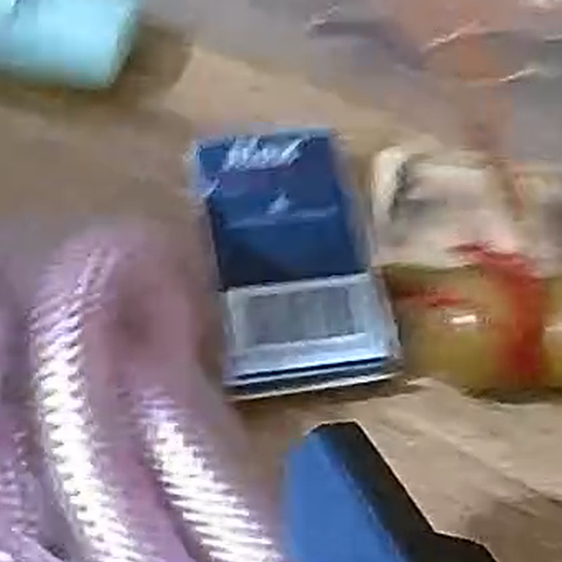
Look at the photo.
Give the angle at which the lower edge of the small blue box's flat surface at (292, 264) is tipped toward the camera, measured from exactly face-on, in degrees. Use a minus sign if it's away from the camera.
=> 31
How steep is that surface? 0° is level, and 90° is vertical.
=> 3 degrees
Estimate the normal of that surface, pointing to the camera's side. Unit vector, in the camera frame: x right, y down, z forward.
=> (0.06, -0.51, -0.86)
